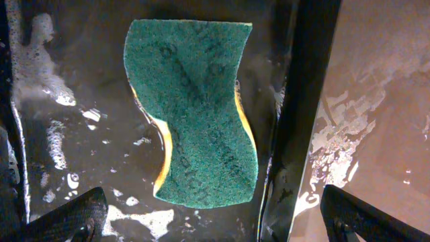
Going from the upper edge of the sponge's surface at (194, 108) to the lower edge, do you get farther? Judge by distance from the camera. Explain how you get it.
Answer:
Normal (right, down, forward): [0.08, 0.23, -0.97]
Result: Yes
